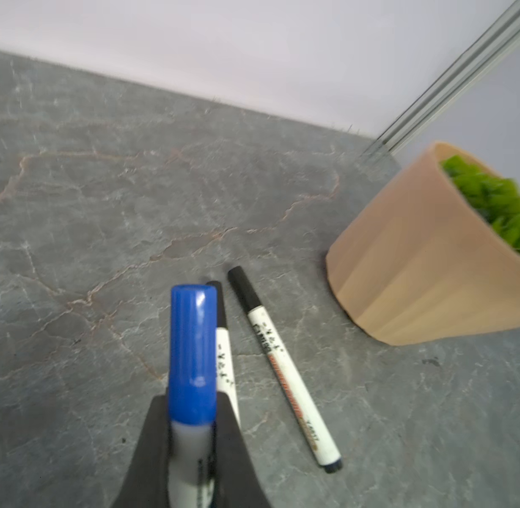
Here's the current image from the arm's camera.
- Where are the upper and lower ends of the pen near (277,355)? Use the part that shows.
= (233,268) and (336,471)
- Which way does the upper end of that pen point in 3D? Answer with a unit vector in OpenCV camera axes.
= [-0.48, -0.83, 0.29]
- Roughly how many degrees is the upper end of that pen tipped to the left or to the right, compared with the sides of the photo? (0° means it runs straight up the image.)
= 27 degrees left.
